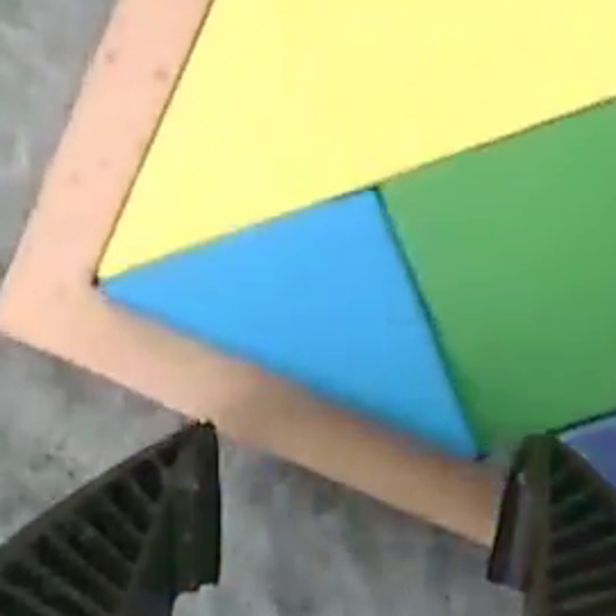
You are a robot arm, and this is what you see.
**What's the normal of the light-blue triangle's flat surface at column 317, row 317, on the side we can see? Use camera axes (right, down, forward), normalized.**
(0.01, 0.20, -0.98)

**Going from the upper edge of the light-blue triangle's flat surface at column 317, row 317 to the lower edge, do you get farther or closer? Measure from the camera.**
Farther

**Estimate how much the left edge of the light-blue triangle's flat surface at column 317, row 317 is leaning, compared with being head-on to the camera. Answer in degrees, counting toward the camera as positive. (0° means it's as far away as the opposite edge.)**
1

